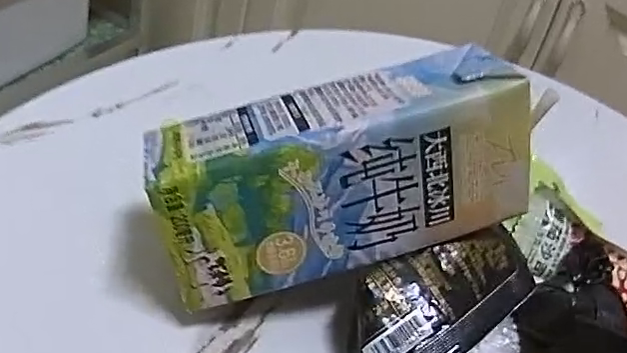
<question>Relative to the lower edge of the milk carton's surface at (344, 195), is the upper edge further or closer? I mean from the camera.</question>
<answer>closer</answer>
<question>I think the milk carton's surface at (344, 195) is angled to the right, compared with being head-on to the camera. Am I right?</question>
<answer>yes</answer>
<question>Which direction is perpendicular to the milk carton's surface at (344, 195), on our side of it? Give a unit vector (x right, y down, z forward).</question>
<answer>[0.24, 0.47, -0.85]</answer>
